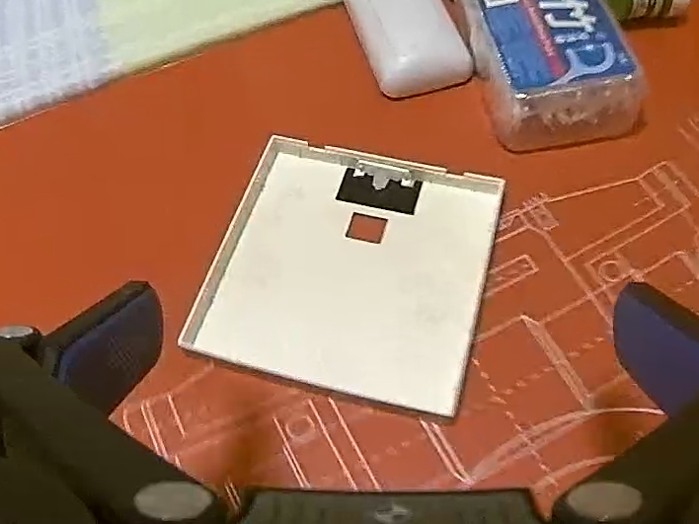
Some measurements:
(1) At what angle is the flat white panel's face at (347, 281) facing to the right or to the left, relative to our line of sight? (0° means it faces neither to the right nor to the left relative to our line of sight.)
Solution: Left by 5 degrees.
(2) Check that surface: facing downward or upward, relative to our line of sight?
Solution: Up.
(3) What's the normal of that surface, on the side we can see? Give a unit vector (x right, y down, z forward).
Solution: [-0.07, -0.49, -0.87]
